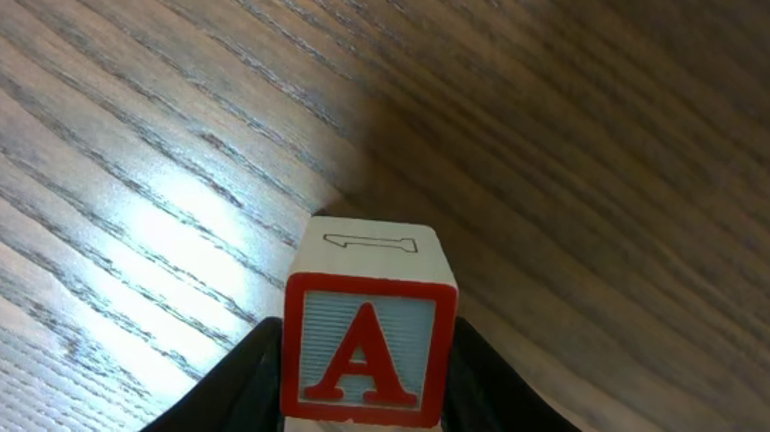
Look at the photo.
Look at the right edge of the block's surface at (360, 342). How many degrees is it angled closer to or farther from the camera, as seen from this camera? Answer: 0 degrees
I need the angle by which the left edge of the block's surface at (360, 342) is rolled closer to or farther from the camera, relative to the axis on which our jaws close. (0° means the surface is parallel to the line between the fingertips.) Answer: 0 degrees
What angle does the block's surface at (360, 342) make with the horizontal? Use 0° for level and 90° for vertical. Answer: 7 degrees
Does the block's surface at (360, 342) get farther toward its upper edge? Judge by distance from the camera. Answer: no
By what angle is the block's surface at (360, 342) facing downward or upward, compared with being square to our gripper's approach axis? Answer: 20 degrees up
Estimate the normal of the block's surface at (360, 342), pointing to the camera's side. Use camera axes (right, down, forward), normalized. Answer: (0.06, 0.19, -0.98)
